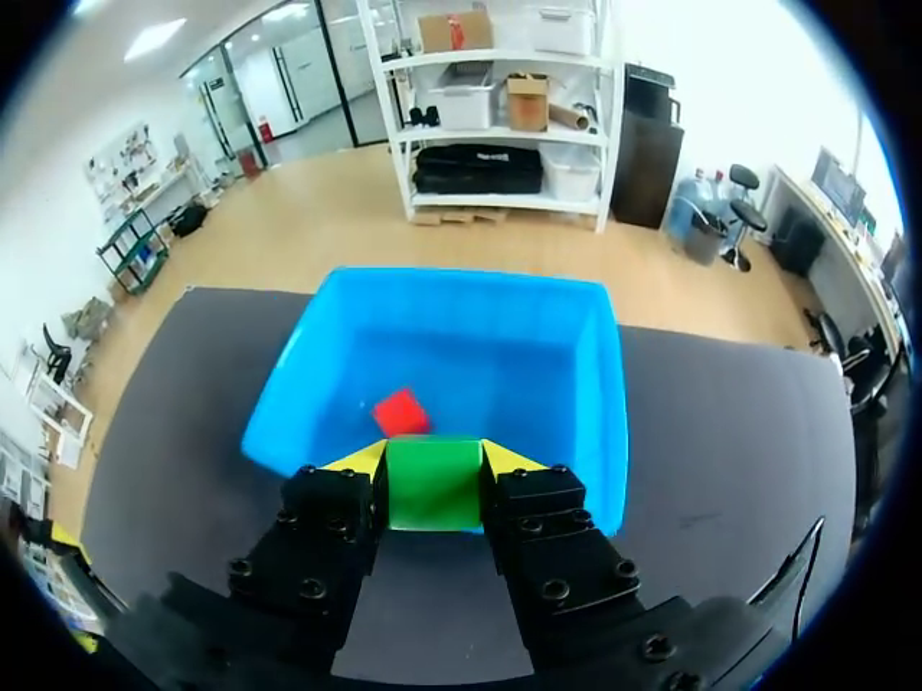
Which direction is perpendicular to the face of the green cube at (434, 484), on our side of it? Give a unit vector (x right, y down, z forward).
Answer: (0.13, -0.24, -0.96)
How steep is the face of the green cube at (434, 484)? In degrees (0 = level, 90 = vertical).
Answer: 24 degrees
